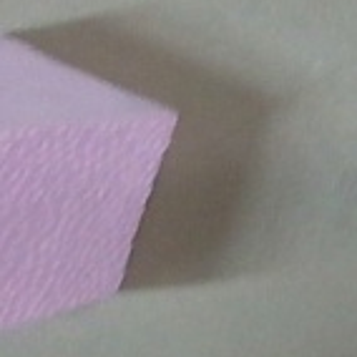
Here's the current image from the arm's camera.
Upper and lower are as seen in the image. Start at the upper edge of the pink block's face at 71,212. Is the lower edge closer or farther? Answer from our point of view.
Farther.
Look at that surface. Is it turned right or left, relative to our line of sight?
Right.
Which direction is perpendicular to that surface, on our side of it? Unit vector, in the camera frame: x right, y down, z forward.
(0.75, 0.38, -0.54)
